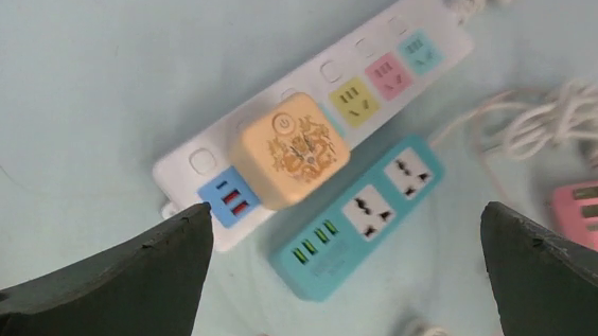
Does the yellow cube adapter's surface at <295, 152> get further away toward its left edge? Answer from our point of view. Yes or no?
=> no
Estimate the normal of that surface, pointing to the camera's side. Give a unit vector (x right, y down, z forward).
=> [0.28, -0.18, -0.94]
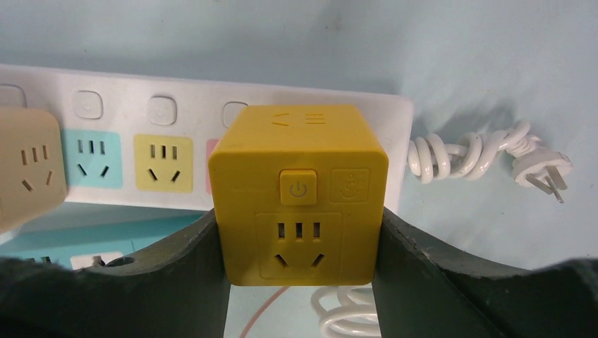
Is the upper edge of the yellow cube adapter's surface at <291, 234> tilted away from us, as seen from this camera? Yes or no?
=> no
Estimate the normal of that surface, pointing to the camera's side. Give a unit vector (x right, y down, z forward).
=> [-0.01, 0.37, -0.93]
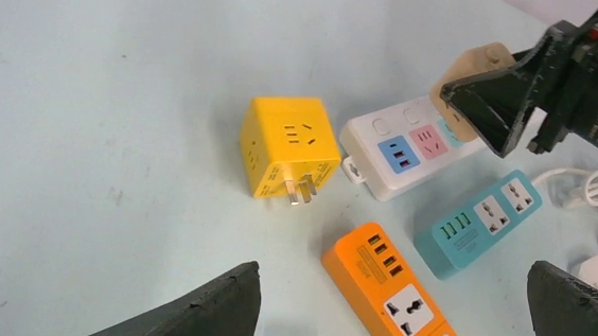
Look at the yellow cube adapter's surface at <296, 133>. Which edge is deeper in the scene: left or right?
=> right
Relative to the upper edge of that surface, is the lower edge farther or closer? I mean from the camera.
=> closer
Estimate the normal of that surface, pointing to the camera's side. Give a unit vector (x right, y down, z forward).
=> [0.30, -0.50, -0.82]
